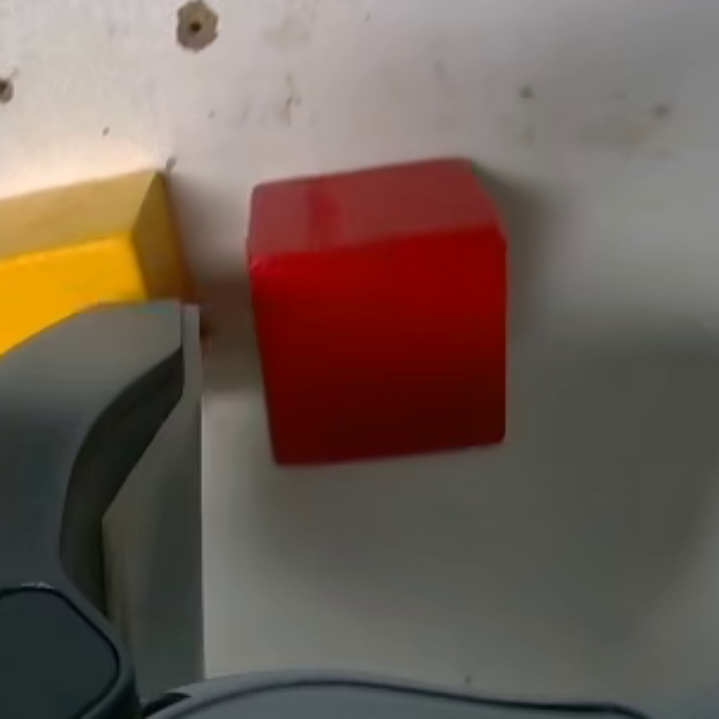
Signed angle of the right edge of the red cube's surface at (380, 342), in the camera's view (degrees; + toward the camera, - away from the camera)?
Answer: -6
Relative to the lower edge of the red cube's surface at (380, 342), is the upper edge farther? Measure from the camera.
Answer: no
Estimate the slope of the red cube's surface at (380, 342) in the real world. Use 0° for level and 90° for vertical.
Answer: 2°
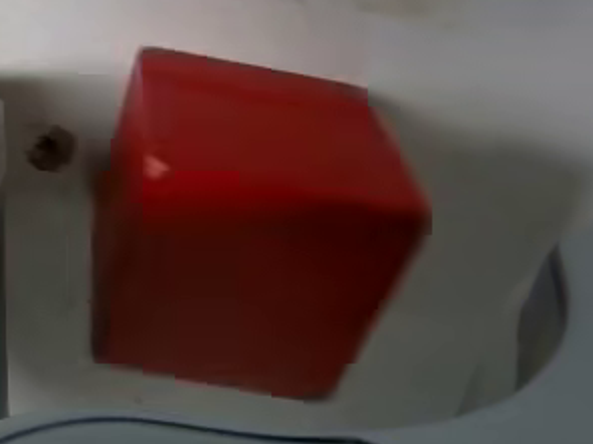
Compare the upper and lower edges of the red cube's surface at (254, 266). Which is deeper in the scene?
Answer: lower
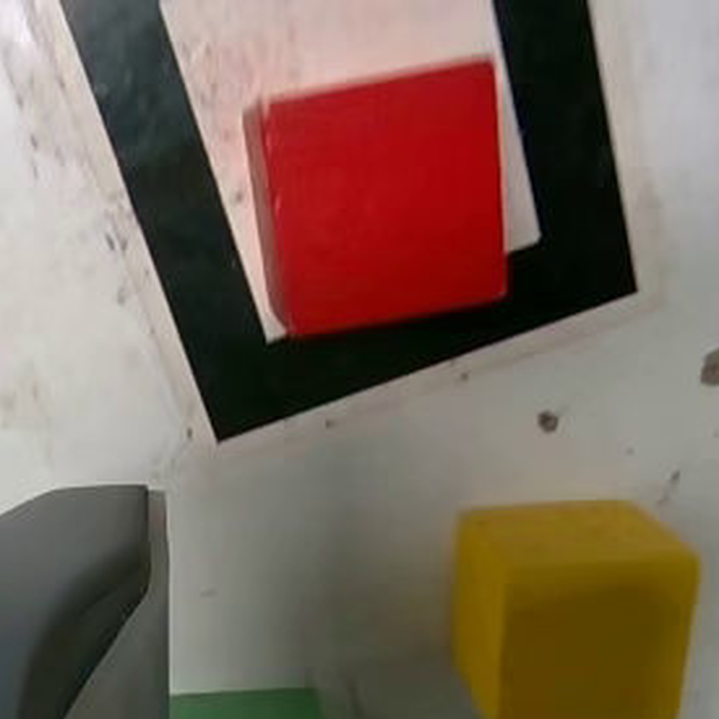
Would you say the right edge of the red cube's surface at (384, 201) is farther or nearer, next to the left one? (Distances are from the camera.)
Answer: farther
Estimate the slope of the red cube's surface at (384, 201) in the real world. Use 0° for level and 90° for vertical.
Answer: 3°
